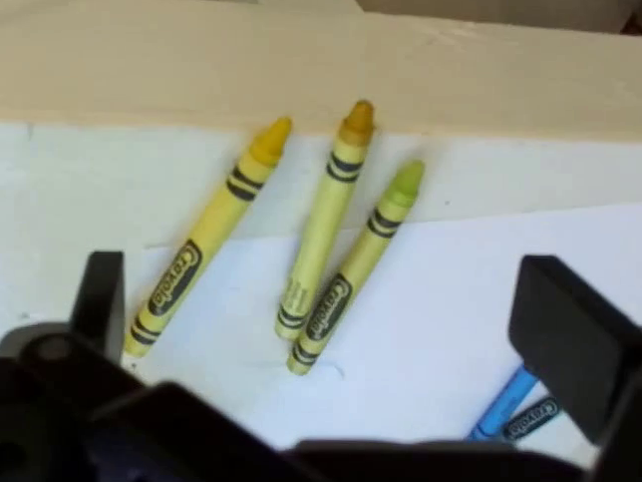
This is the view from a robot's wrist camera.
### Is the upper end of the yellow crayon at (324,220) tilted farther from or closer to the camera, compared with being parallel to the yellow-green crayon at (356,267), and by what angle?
closer by 7 deg

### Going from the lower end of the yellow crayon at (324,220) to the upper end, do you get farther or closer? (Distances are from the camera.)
closer

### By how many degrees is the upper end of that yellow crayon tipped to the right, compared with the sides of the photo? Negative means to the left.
19

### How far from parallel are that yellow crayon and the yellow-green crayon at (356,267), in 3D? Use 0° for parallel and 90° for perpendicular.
10 deg

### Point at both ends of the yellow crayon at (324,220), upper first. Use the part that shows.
(365,100) and (284,338)

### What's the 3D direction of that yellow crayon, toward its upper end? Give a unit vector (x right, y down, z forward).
[0.23, -0.68, -0.69]

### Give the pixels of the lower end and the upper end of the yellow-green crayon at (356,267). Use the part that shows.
(292,372) and (421,161)

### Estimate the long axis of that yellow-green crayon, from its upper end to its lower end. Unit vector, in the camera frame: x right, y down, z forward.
[-0.38, 0.70, 0.60]

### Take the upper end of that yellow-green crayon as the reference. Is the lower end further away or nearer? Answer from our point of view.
further away

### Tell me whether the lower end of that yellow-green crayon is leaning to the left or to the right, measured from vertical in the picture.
left

